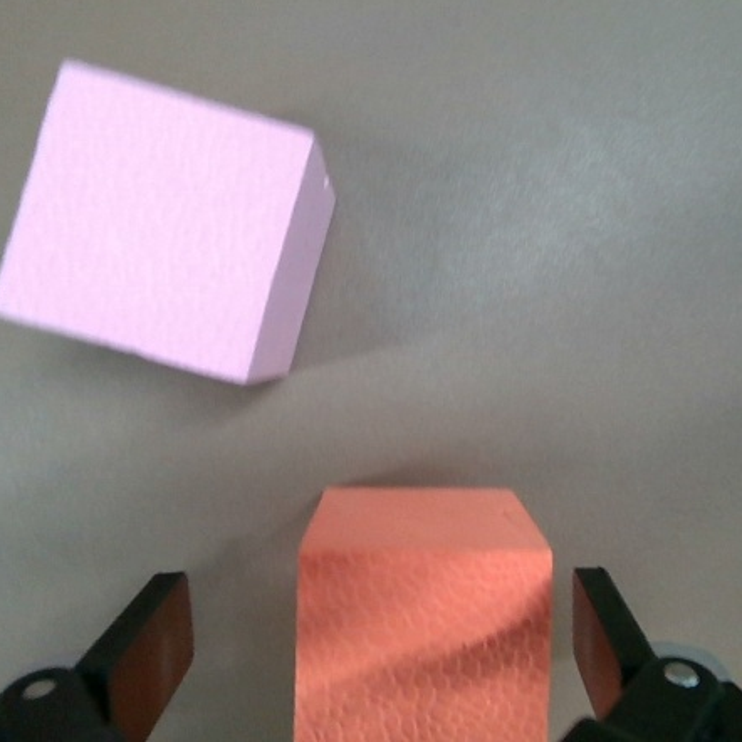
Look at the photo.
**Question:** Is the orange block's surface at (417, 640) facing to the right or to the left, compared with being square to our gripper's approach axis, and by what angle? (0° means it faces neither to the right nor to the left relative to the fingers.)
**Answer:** 2° to the right

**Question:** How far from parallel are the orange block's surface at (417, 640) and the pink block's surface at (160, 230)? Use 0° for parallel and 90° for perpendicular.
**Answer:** 1°

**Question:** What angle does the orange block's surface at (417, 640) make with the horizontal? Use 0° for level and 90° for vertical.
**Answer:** 1°

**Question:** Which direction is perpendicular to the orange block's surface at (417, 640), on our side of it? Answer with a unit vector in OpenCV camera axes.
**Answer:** [-0.04, 0.01, -1.00]

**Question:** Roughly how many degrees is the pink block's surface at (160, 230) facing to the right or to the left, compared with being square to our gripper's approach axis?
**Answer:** 1° to the right

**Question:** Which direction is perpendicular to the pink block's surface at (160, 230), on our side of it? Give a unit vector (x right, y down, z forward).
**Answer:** [-0.07, 0.01, -1.00]

